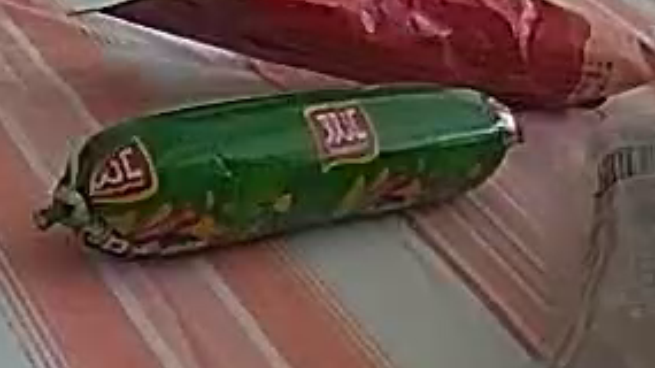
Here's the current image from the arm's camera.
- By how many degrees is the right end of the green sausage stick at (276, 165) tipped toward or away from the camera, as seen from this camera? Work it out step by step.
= Ends: right (516, 134); left (37, 210)
Axis, left to right (right, down, forward): (0.77, -0.15, 0.62)
Result: away from the camera by 37 deg
